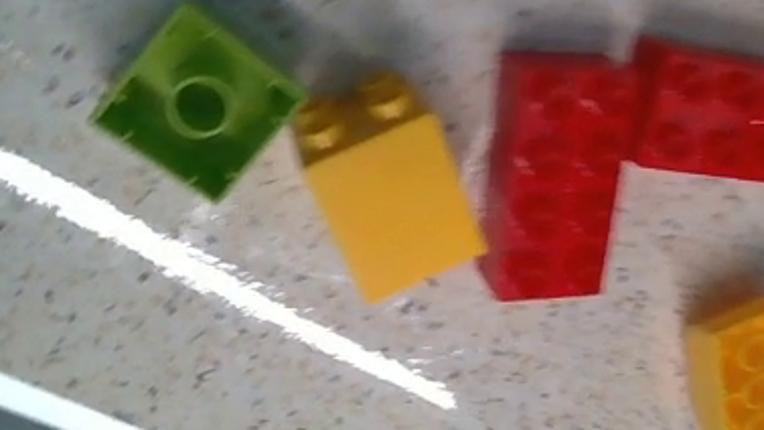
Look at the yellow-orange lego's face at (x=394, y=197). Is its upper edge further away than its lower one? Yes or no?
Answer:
No
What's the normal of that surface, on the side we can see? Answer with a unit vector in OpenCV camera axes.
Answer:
(0.18, 0.40, -0.90)
